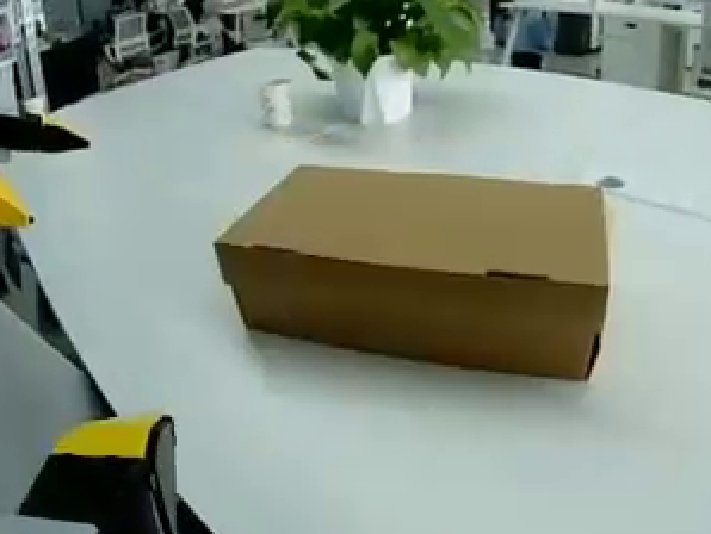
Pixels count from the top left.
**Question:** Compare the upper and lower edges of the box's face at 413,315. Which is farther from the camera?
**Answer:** Lower

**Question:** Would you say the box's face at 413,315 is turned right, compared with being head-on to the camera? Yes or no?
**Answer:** No

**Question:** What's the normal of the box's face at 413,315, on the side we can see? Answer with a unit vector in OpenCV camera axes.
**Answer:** [-0.37, 0.56, -0.74]

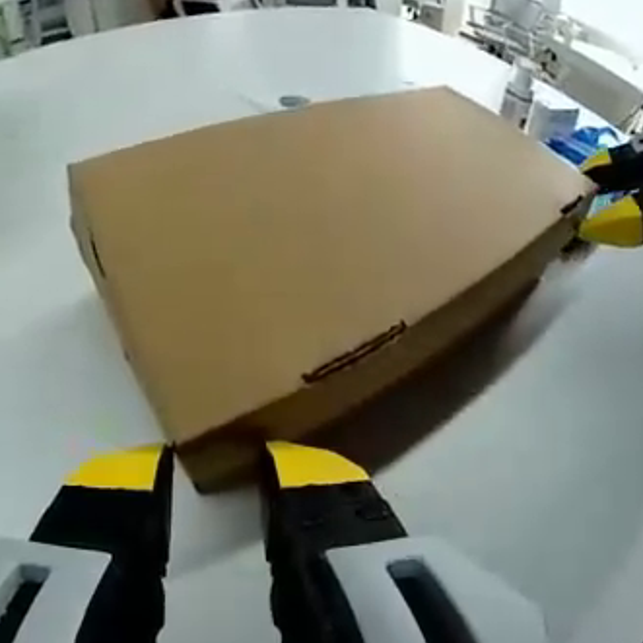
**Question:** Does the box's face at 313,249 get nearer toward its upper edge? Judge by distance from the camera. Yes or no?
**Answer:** No

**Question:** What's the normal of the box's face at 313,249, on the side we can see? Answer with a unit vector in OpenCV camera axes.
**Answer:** [0.17, -0.58, -0.80]

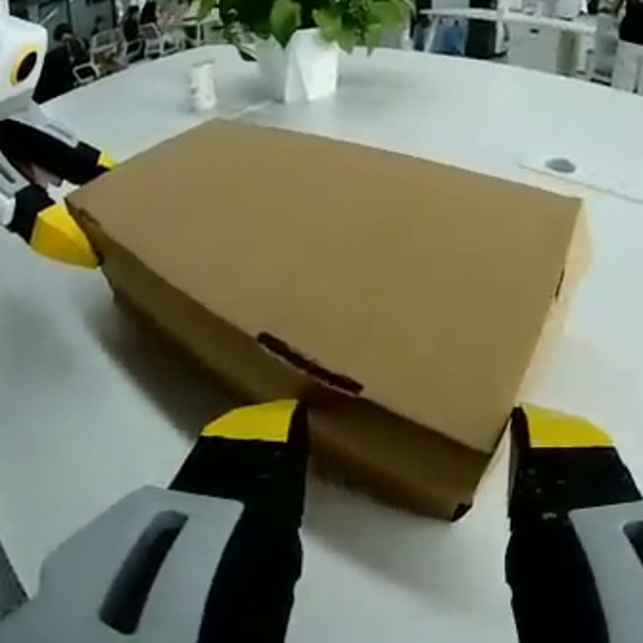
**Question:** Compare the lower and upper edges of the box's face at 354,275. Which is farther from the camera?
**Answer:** Upper

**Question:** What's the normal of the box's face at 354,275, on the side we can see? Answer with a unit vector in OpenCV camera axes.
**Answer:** [-0.12, -0.65, -0.75]

